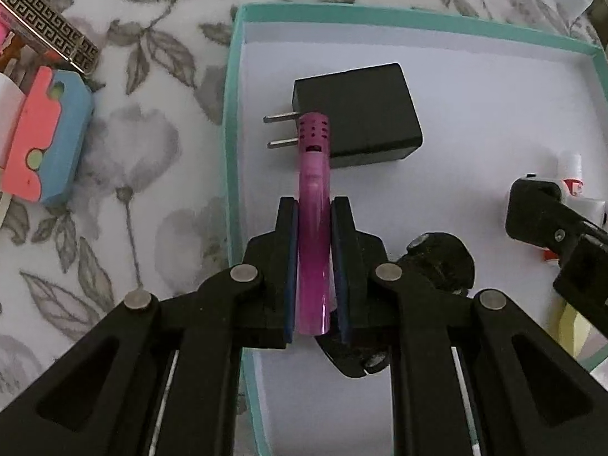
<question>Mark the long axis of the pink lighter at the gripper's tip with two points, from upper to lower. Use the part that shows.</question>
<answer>x=312, y=112 and x=316, y=335</answer>
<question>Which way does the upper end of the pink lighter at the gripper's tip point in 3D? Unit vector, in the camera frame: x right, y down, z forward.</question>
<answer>x=-0.01, y=-0.99, z=0.11</answer>
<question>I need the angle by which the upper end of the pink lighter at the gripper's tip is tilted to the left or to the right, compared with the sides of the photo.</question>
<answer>1 deg to the left.</answer>
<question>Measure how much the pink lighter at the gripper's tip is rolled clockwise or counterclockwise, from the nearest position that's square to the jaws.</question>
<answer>1 deg counterclockwise.</answer>
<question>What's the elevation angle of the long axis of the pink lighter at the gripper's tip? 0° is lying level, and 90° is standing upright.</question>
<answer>3 deg.</answer>
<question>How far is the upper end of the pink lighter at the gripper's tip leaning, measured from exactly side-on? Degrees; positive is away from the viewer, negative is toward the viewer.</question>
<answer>8</answer>
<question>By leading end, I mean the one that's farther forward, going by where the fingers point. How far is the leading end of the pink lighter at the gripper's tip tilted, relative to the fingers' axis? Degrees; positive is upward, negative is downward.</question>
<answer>50</answer>
